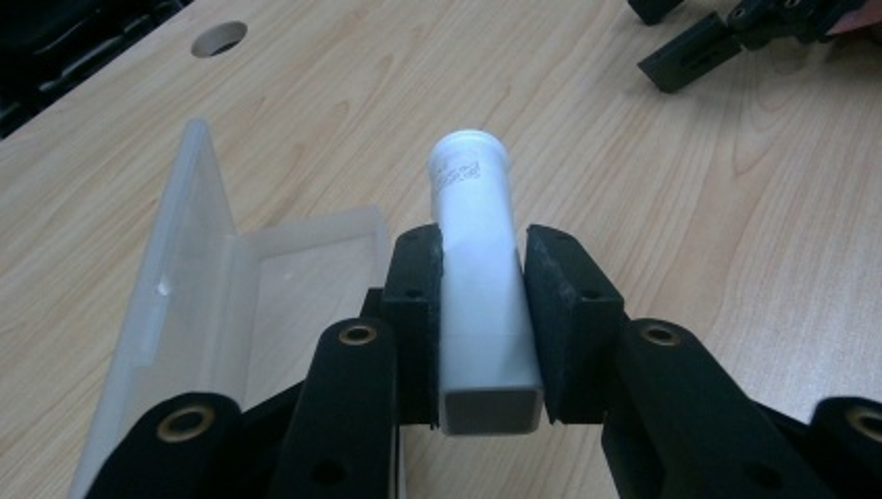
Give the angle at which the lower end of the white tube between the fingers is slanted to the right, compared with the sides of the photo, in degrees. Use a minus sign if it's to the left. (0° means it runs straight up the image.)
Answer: 4
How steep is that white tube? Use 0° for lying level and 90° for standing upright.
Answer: 8 degrees
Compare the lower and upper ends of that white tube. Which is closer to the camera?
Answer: The lower end
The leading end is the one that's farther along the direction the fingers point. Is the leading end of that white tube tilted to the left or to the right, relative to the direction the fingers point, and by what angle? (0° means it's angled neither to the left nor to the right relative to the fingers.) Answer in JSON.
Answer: {"direction": "none", "degrees": 0}
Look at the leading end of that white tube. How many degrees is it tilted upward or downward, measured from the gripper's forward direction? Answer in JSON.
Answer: {"direction": "up", "degrees": 31}
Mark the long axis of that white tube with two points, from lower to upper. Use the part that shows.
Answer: x=490, y=434 and x=470, y=129
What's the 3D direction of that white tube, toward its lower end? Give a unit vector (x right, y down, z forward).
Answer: (0.00, 0.75, -0.66)
